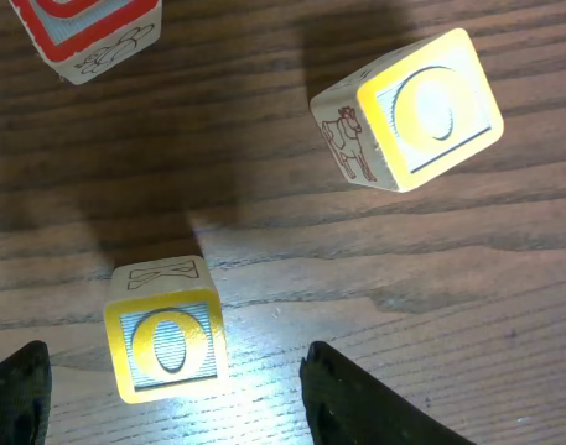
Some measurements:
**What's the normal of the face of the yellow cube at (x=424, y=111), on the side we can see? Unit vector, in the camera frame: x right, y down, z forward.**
[0.28, 0.23, -0.93]

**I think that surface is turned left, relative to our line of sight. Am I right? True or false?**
false

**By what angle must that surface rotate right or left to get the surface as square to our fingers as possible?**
turn it 1° left

